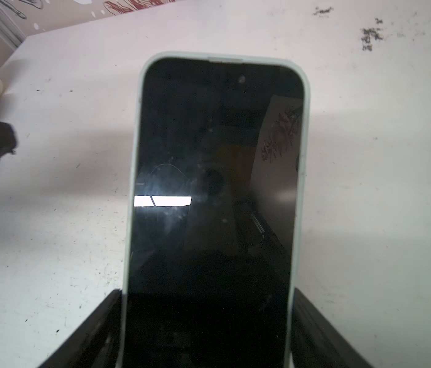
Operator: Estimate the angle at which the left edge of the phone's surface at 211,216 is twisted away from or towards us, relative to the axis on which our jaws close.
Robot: away by 2 deg
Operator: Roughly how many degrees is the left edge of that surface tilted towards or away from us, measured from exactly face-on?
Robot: 0 deg
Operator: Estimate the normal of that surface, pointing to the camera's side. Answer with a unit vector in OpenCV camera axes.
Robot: (0.03, 0.02, -1.00)
